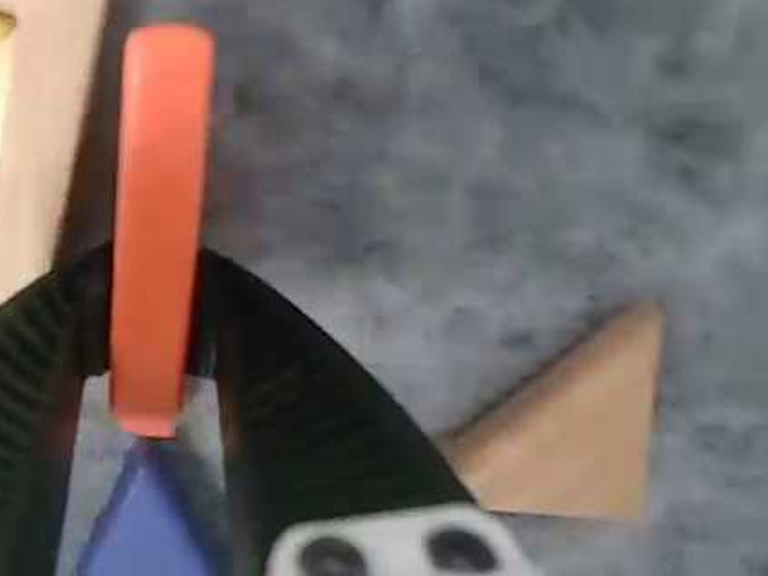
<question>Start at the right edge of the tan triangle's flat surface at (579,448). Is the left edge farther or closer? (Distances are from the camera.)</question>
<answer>Closer.</answer>
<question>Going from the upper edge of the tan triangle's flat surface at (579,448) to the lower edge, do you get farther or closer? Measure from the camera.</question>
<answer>Farther.</answer>
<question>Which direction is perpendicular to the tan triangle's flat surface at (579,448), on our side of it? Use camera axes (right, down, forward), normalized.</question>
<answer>(0.17, 0.50, -0.85)</answer>
